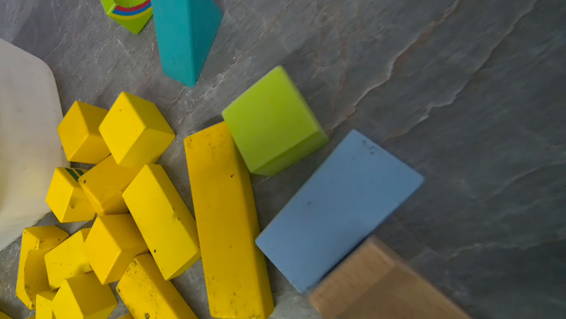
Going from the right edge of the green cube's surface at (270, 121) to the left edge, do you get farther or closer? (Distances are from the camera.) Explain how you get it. Normal (right, down, forward): [-0.25, -0.08, -0.96]
Result: farther
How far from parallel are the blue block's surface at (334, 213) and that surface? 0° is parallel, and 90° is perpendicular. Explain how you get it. Normal (right, down, forward): [-0.27, -0.10, -0.96]
Other normal: [-0.25, -0.08, -0.96]
Result: 1°
